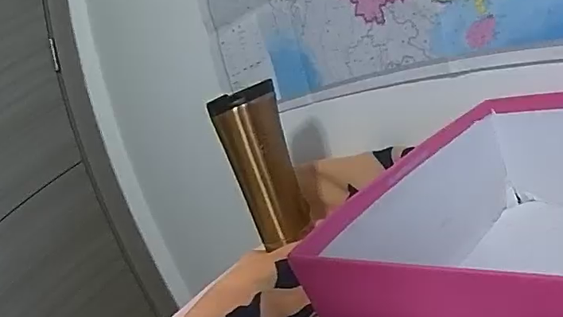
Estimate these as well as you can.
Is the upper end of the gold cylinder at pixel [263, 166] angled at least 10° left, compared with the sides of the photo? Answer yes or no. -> Yes
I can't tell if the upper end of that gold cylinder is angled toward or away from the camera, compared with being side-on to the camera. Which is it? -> Toward
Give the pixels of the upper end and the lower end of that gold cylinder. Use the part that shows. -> [238, 89] and [292, 242]
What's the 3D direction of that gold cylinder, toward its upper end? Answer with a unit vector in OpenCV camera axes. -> x=-0.35, y=-0.91, z=-0.22
